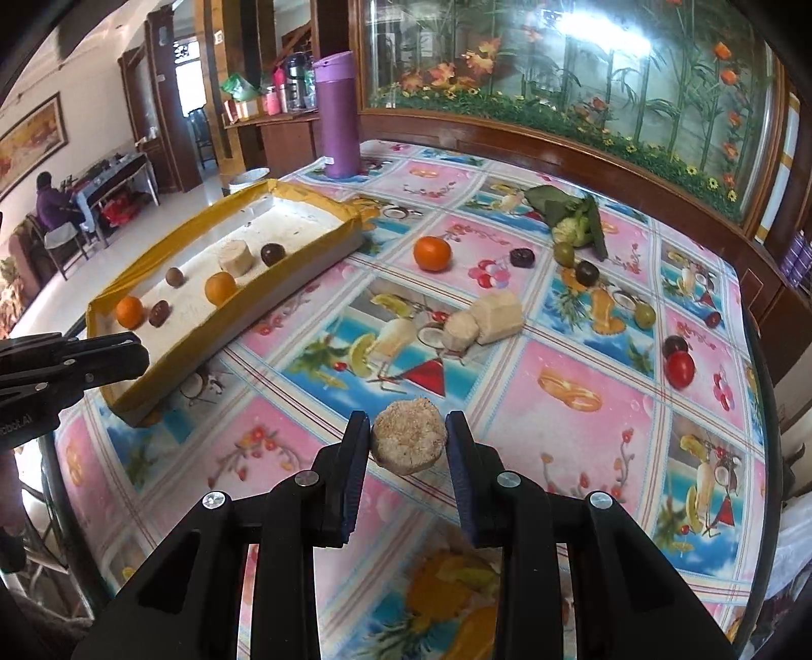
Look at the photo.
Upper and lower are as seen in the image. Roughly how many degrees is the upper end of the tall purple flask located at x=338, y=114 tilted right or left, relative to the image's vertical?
Left by 5 degrees
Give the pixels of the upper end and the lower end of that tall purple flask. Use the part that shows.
x=333, y=52 and x=344, y=178
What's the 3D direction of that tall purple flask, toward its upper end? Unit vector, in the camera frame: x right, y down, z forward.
(-0.01, -0.68, -0.73)
